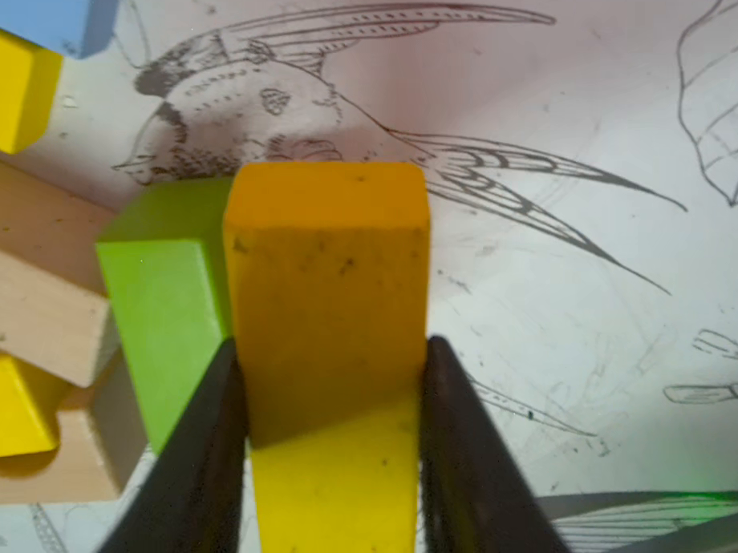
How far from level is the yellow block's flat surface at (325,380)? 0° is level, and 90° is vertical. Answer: 10°.
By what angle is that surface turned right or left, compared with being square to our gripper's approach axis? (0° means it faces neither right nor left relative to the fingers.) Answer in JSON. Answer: {"direction": "left", "degrees": 1}
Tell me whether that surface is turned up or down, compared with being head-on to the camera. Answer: Down.
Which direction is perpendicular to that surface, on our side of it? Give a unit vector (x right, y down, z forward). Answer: x=0.04, y=0.63, z=-0.77
